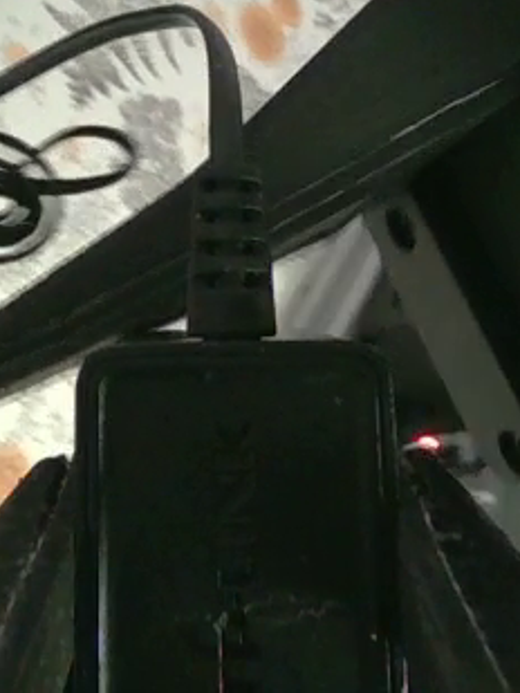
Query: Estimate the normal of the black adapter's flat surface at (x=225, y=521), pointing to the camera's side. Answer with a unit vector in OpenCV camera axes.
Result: [0.05, -0.04, -1.00]
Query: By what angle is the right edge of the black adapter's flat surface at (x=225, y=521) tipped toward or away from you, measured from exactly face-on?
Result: away by 1°
